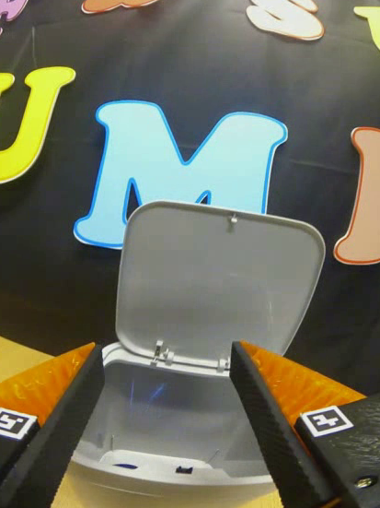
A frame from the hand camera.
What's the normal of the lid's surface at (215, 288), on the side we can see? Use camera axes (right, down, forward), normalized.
x=-0.10, y=0.30, z=-0.95

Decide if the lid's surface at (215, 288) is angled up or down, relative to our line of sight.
down

